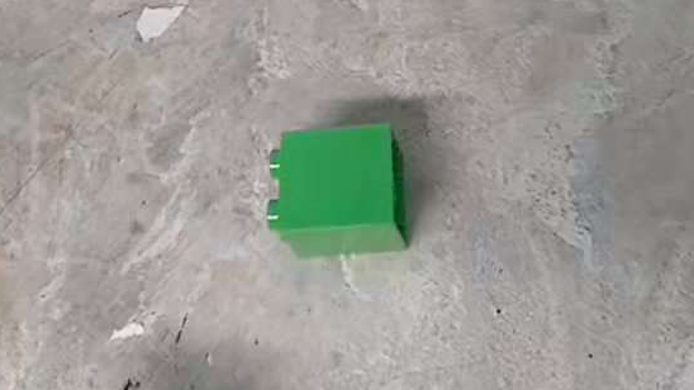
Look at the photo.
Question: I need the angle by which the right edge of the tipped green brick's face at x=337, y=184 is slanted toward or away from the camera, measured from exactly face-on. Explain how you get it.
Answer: Normal (right, down, forward): (-0.18, -0.29, -0.94)
Result: Toward by 11°

